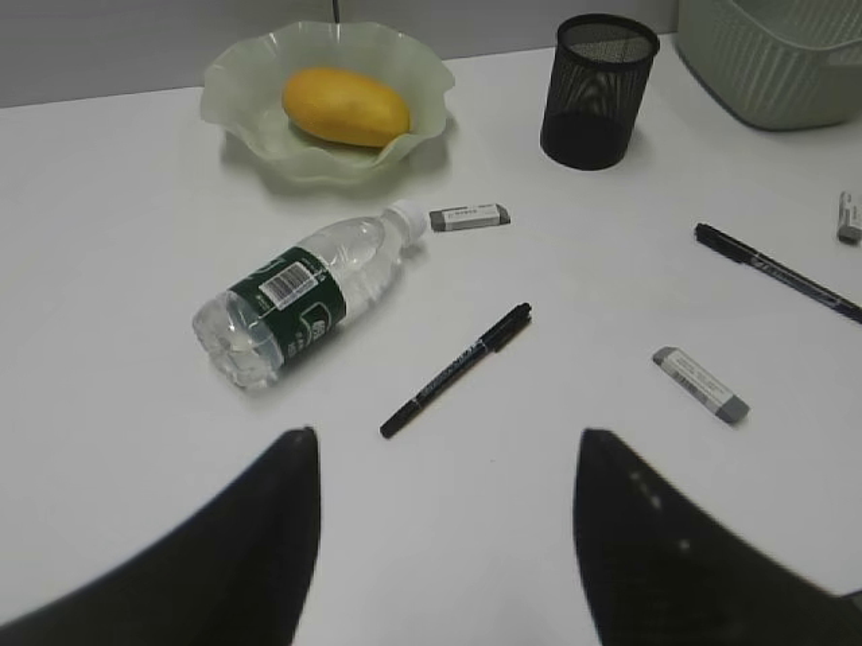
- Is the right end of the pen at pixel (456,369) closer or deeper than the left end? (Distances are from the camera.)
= deeper
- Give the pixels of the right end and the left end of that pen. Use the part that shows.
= (530,306) and (381,433)
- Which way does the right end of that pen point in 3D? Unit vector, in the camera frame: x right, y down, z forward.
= (0.71, -0.55, 0.44)
